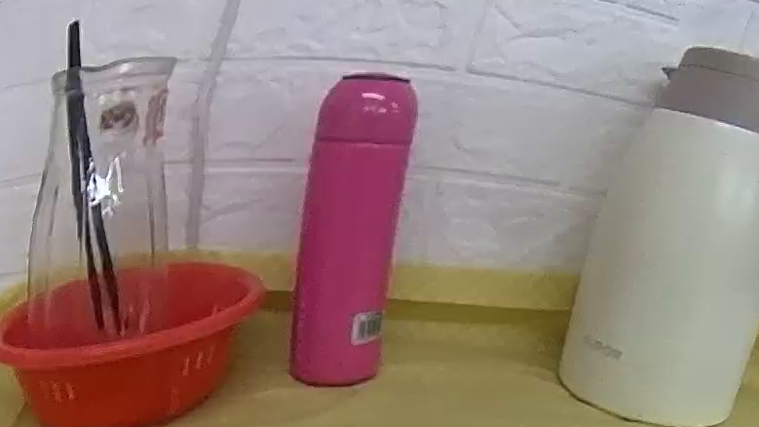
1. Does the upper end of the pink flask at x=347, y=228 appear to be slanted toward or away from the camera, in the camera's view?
toward
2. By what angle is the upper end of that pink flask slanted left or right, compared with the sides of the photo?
8 degrees right
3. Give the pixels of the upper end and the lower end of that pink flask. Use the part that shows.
x=376, y=74 and x=332, y=385
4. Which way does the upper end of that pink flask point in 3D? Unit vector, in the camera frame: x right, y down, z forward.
[0.10, -0.99, -0.13]
